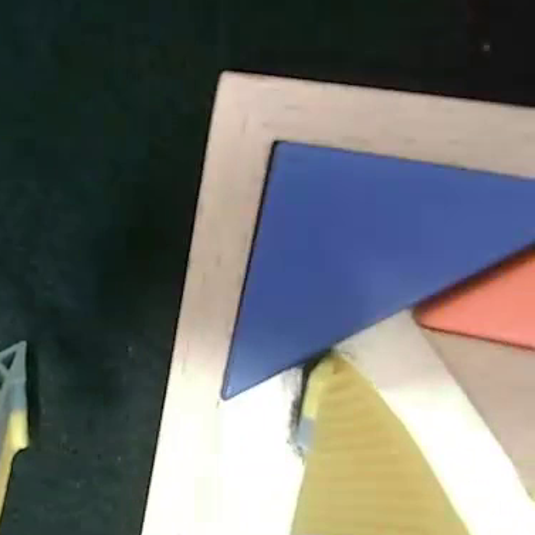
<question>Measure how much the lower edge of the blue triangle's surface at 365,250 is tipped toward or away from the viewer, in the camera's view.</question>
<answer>16 degrees away from the viewer</answer>
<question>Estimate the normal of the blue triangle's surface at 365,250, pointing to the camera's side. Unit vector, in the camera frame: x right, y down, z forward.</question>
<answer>(0.00, 0.29, -0.96)</answer>
